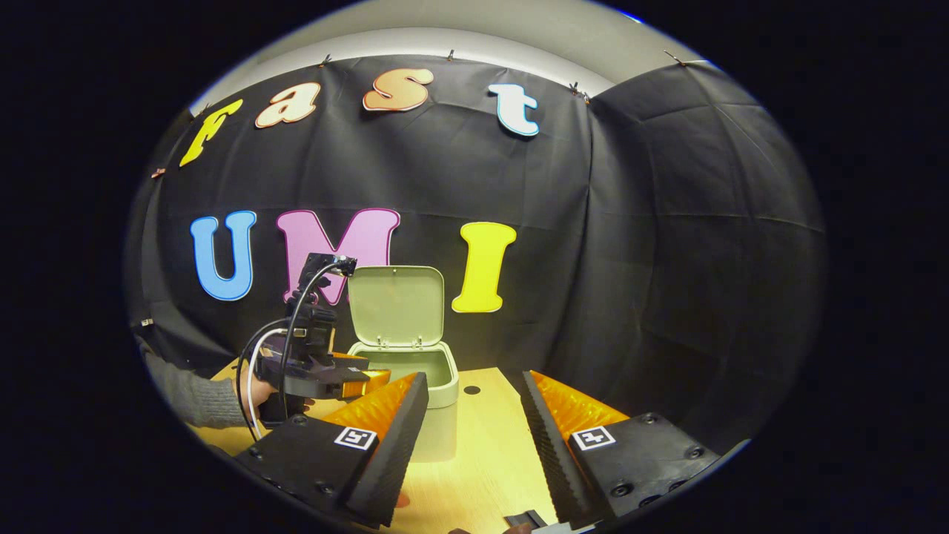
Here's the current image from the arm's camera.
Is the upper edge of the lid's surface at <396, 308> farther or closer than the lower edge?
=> closer
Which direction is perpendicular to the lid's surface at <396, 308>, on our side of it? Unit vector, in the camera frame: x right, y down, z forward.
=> (0.23, 0.18, -0.96)
